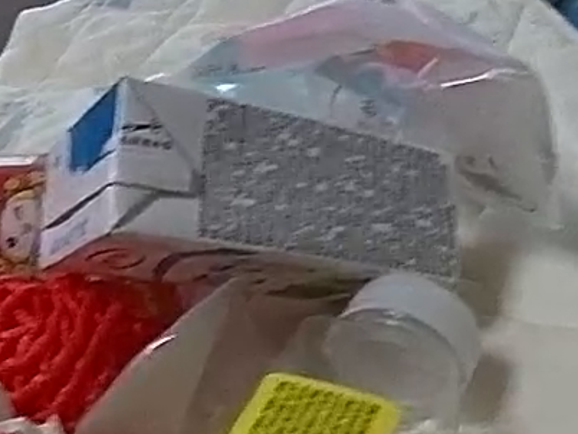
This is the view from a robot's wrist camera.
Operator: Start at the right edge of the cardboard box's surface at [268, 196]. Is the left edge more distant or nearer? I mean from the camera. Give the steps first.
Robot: Normal (right, down, forward): (0.51, -0.17, -0.84)
Result: Nearer
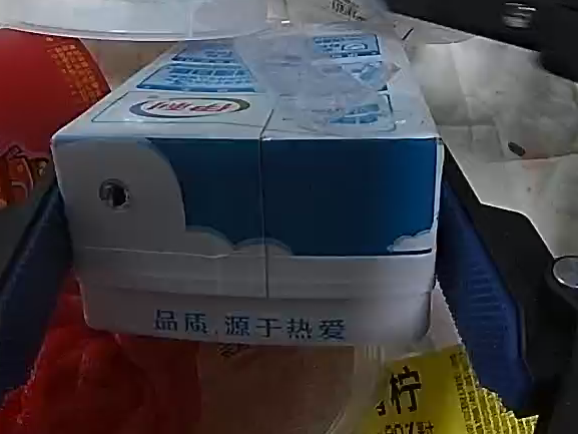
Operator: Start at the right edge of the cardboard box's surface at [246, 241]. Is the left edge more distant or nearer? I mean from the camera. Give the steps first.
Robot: Normal (right, down, forward): (-0.13, 0.44, -0.89)
Result: More distant
